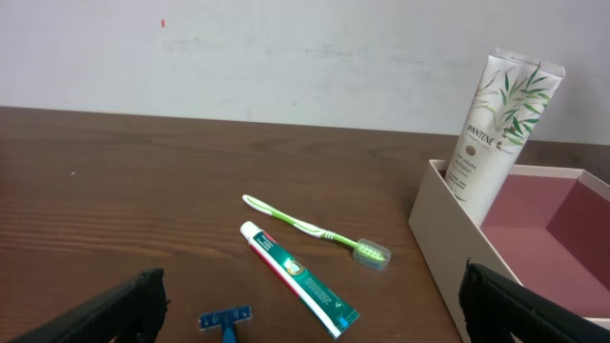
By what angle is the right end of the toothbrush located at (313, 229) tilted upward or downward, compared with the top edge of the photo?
Down by 23 deg
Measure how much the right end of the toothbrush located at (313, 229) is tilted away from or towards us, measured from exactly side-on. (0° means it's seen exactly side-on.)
Towards by 21 deg
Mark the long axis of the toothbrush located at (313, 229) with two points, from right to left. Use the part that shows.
(388, 260) and (241, 199)
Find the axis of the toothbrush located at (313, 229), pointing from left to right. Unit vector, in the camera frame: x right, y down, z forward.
x=0.86, y=0.29, z=-0.42
